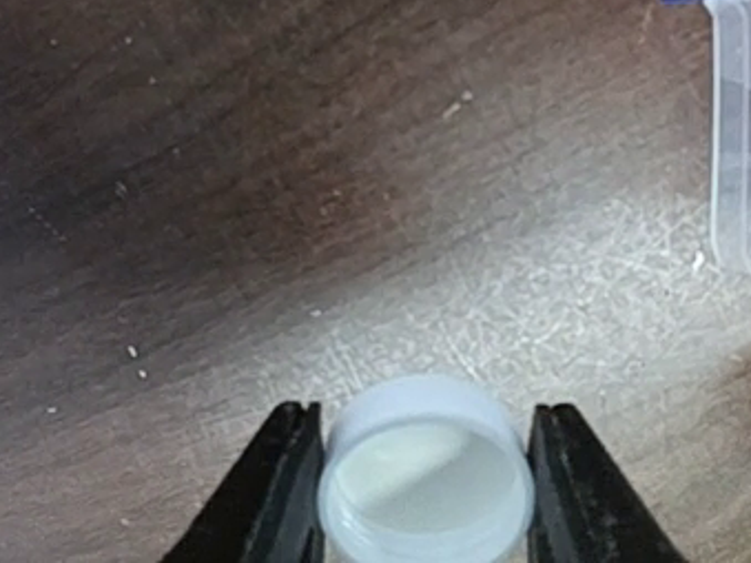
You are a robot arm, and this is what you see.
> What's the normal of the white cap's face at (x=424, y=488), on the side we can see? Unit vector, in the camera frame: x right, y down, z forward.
x=-0.05, y=0.20, z=-0.98
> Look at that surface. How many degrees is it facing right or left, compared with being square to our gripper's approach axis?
right by 1 degree
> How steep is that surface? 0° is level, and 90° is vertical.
8 degrees
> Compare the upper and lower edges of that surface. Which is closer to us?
the upper edge
